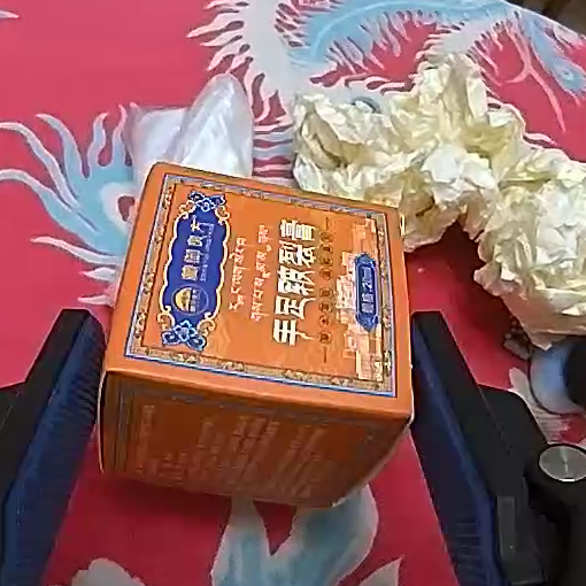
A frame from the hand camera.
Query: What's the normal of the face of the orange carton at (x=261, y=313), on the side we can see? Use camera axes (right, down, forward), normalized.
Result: (0.22, -0.53, -0.81)
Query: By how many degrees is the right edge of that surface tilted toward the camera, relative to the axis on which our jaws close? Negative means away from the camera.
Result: -10
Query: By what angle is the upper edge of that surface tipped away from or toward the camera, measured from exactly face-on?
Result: 31° away
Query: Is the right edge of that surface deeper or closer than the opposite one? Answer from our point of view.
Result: Deeper
